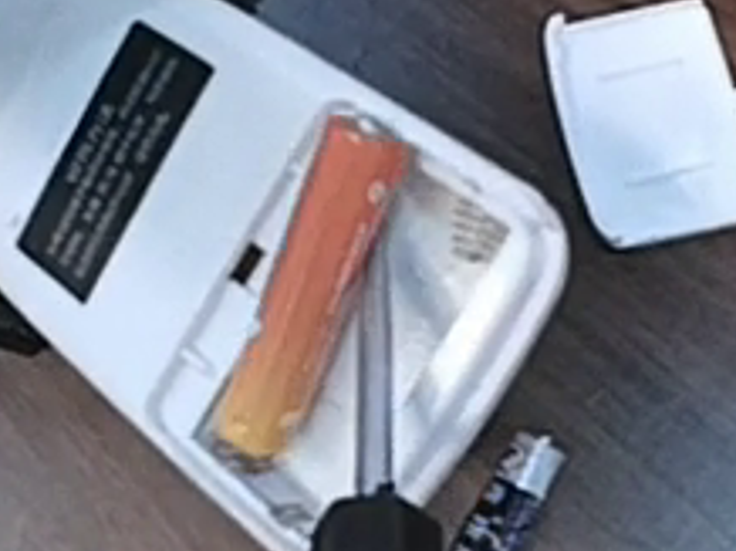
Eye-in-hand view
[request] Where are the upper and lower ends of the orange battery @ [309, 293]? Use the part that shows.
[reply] [370, 122] and [249, 465]
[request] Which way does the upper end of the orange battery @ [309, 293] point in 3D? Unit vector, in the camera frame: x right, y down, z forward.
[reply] x=0.34, y=-0.93, z=-0.11
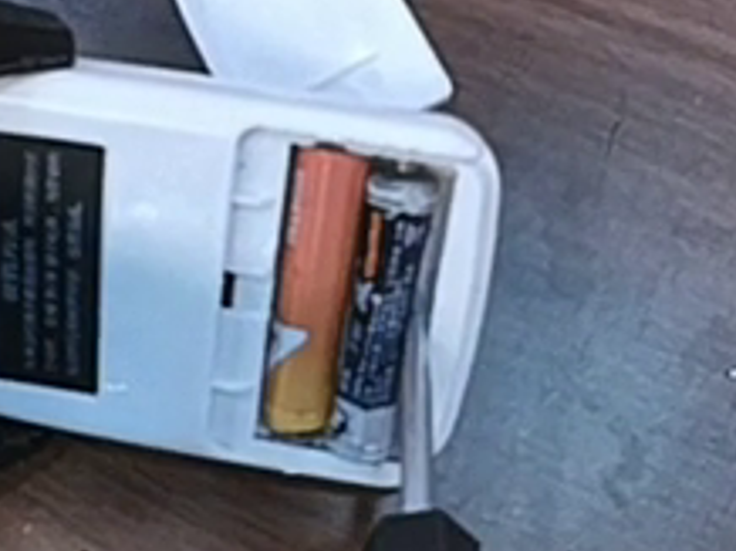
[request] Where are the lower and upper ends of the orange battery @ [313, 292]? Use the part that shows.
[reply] [292, 437] and [334, 148]
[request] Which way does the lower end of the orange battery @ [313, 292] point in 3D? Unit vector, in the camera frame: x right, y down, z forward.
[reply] x=-0.15, y=0.93, z=0.34
